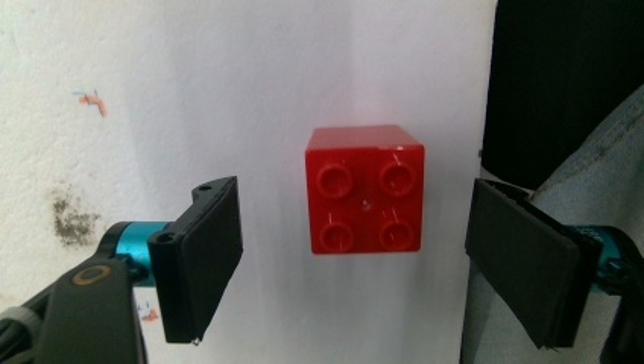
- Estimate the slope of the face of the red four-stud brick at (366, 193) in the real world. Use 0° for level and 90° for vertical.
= 6°.
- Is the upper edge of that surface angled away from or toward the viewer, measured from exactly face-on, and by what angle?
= Toward the viewer by 13°.
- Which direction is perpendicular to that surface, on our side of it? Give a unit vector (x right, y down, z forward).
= (-0.06, 0.19, -0.98)
